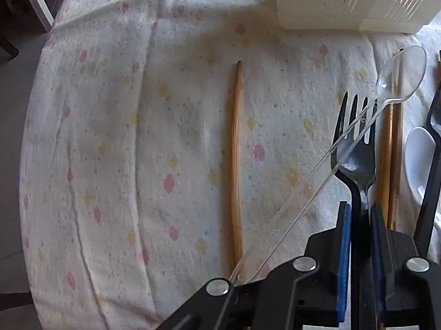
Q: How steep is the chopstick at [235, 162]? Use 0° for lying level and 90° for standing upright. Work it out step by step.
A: Ends: upper [241, 61]; lower [240, 263]
Axis, lower to upper (right, down, forward): x=0.03, y=-0.97, z=0.24
Up: x=-0.13, y=-0.25, z=-0.96
Result: 0°
